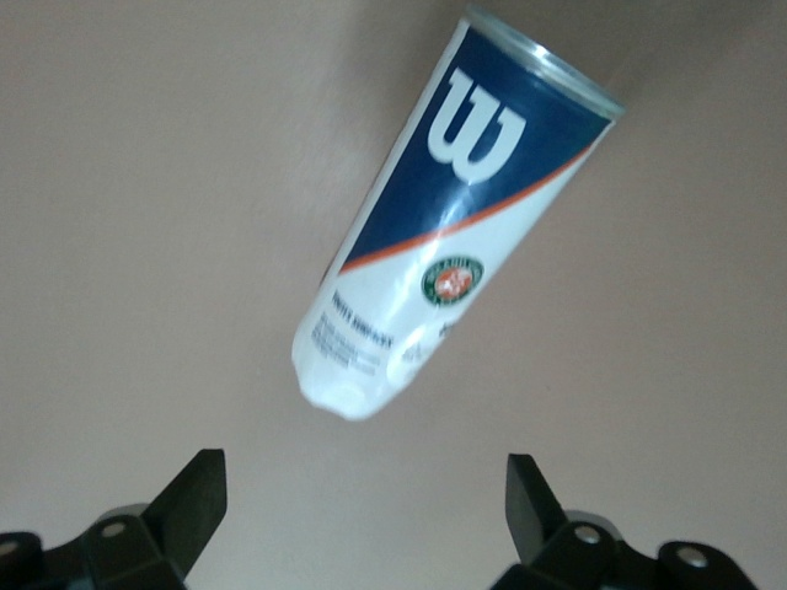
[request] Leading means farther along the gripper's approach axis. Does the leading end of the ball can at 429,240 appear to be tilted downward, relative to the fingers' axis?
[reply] Yes.
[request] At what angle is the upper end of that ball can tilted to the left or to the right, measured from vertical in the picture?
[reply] 34° right.
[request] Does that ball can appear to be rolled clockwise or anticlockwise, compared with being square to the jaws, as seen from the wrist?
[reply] Clockwise.
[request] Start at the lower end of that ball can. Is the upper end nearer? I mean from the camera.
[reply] Yes.
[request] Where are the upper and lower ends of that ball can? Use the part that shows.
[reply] 554,54 and 317,407
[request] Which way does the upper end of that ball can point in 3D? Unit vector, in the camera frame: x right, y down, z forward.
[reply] (0.47, -0.70, -0.54)
